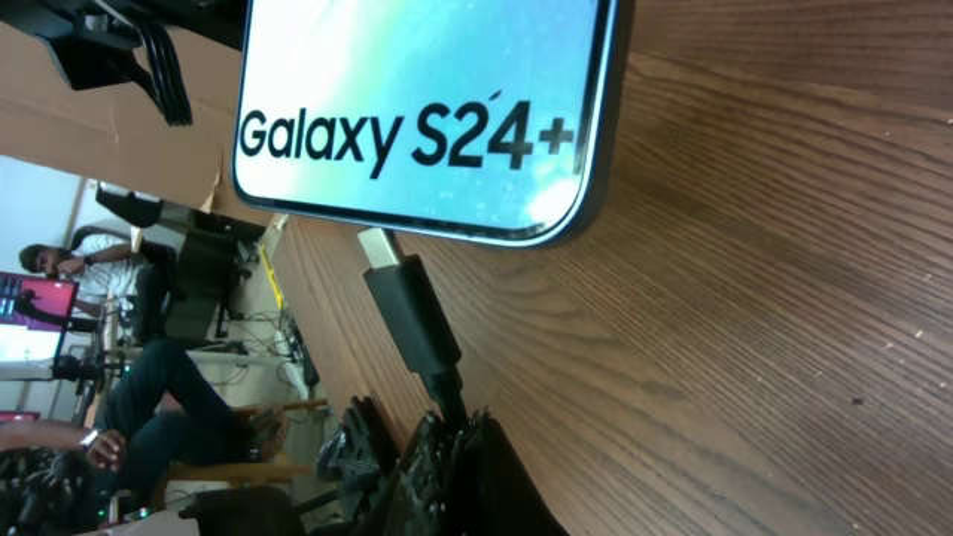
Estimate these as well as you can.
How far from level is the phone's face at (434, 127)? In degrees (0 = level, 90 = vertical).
20 deg
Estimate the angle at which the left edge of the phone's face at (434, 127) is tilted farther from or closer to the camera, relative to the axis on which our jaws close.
31 deg farther from the camera
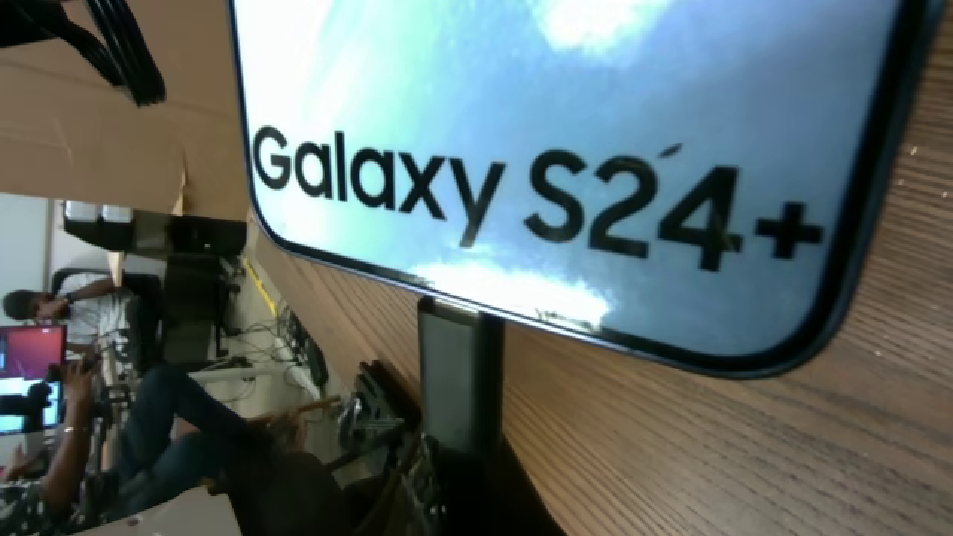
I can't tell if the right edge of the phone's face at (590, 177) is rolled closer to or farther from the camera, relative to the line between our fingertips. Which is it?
closer to the camera
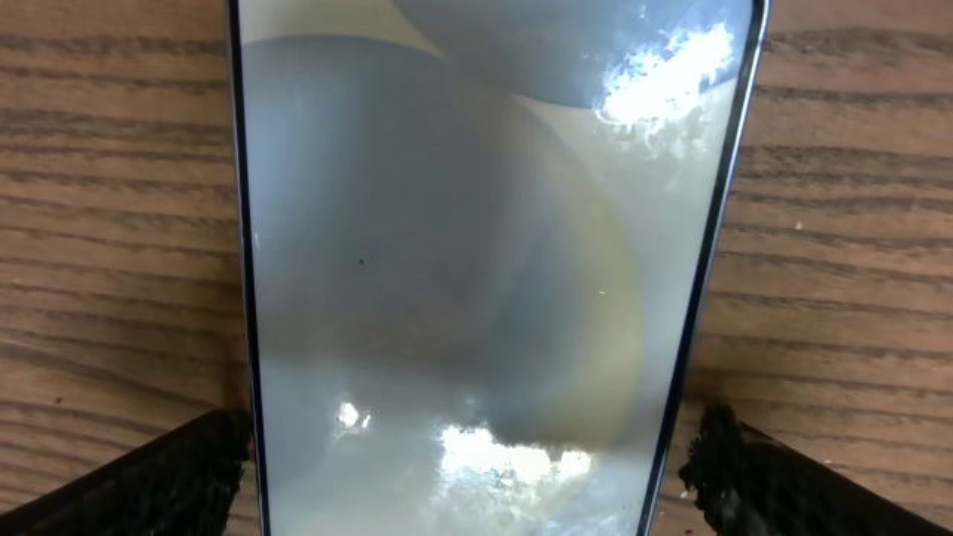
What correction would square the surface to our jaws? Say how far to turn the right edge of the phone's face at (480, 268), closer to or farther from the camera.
0 deg
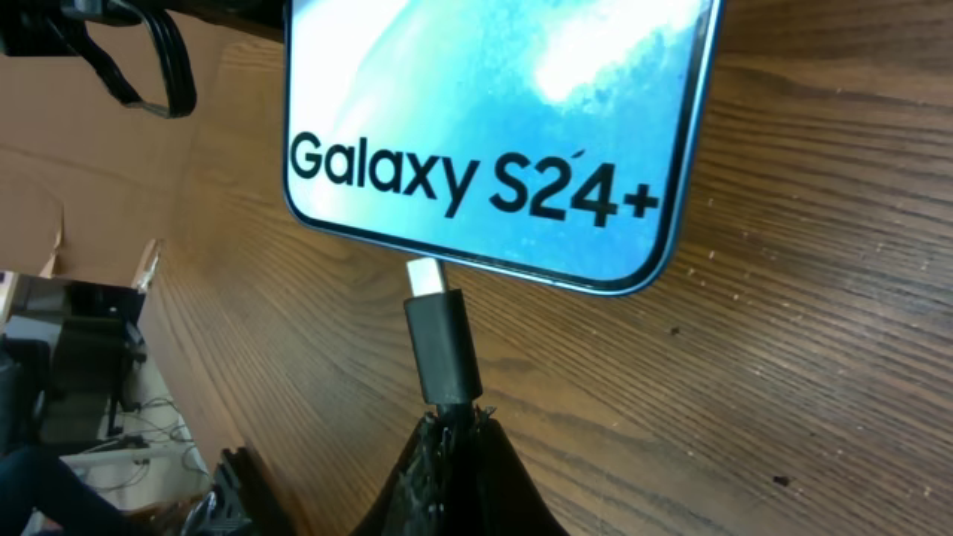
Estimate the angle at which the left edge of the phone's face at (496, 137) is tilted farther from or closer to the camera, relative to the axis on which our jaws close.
28 deg farther from the camera
